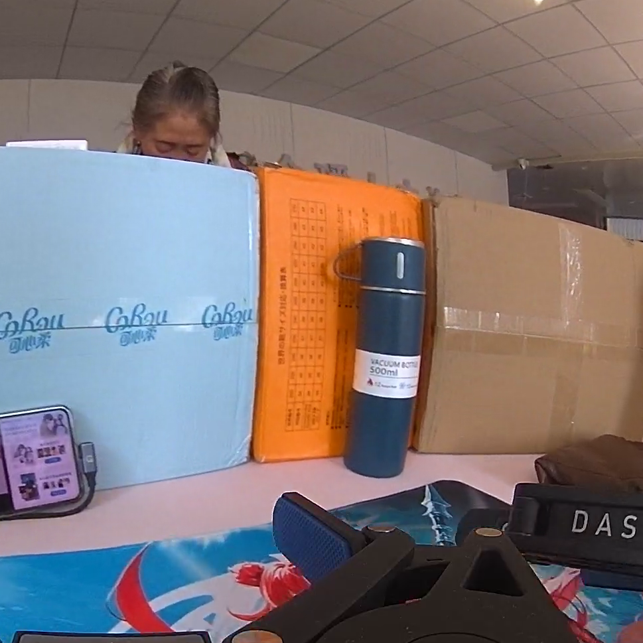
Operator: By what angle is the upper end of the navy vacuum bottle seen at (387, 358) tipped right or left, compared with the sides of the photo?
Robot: Right by 5 degrees
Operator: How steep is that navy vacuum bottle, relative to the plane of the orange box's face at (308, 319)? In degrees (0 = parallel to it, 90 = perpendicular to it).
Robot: 2 degrees
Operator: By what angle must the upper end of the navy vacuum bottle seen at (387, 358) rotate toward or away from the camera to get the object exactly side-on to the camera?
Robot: Turn it away from the camera by 3 degrees
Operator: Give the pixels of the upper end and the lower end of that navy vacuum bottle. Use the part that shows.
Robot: (393, 237) and (371, 477)
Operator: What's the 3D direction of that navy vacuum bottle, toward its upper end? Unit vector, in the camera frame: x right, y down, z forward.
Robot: [0.08, -1.00, 0.00]
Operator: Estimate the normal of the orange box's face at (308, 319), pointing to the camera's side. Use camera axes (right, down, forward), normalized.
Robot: [0.44, -0.01, -0.90]
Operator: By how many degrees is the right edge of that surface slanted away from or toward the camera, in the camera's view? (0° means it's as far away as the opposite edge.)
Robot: Away by 24 degrees
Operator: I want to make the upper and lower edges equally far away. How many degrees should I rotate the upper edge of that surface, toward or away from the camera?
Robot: Turn it toward the camera by 1 degree
